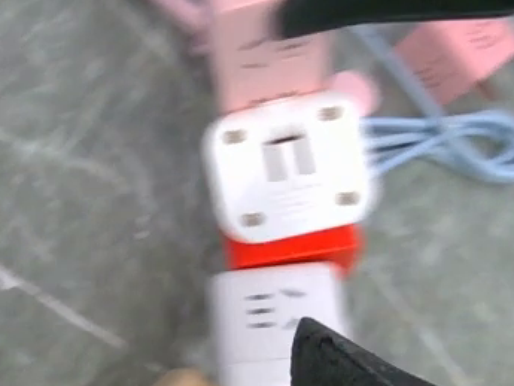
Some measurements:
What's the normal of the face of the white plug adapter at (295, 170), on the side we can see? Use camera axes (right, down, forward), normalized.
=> [0.02, -0.02, -1.00]
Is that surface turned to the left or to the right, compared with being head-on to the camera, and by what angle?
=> 4° to the right
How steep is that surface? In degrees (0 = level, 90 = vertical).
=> 31°
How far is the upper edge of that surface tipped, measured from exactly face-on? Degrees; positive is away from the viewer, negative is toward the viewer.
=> 3
